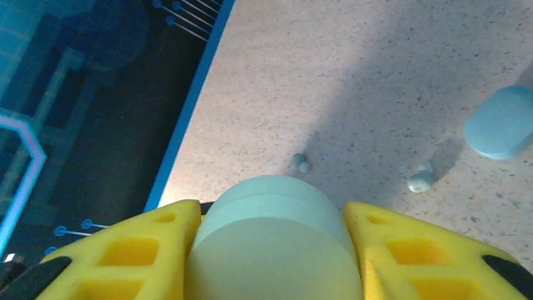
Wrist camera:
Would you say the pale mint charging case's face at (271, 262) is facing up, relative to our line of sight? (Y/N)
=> N
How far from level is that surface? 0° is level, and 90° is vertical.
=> 51°
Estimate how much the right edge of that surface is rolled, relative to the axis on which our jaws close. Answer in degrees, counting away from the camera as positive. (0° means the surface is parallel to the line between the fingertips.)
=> -3
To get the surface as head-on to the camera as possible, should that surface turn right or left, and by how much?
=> turn it 4° right
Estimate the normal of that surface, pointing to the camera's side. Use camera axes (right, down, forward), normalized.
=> [-0.08, 0.15, -0.99]
